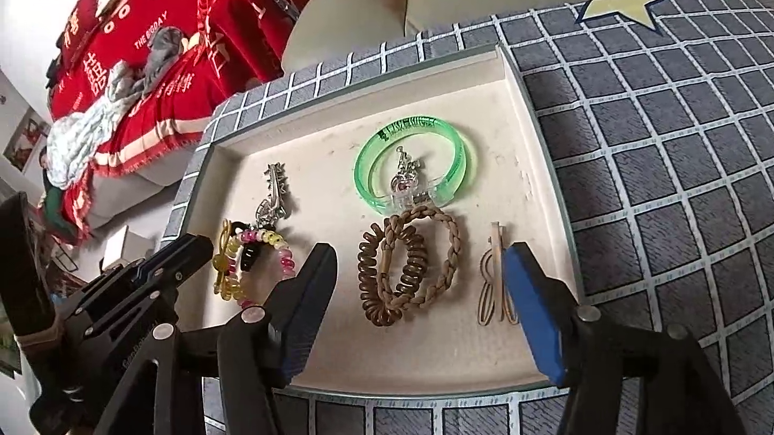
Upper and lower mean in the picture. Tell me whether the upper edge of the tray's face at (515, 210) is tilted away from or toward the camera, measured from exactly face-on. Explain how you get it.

Normal (right, down, forward): [-0.40, -0.41, -0.82]
Result: Away

